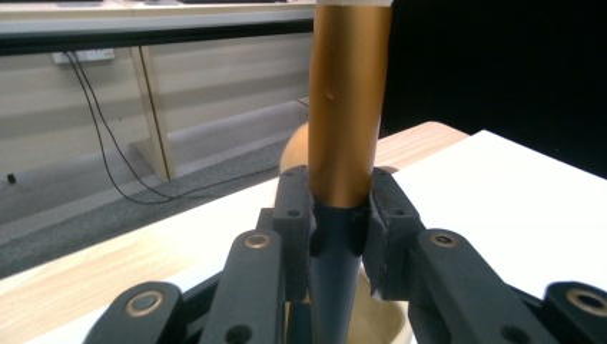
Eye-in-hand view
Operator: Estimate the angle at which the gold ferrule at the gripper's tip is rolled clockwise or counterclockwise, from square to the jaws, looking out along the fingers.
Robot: 1 degree clockwise
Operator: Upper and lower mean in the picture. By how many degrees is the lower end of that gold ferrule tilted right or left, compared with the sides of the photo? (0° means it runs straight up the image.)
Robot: 4 degrees left
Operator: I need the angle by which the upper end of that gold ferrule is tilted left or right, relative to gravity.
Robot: 2 degrees left
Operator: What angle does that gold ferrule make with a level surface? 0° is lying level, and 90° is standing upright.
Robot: 77 degrees
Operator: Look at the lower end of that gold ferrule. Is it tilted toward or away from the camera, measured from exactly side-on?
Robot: Away from the camera
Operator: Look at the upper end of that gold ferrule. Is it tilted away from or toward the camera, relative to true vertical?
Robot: Away from the camera
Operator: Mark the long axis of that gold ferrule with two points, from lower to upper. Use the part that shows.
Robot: column 340, row 206 and column 352, row 6
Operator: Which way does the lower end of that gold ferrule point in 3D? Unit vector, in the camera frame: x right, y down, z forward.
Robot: (-0.02, 0.94, 0.35)
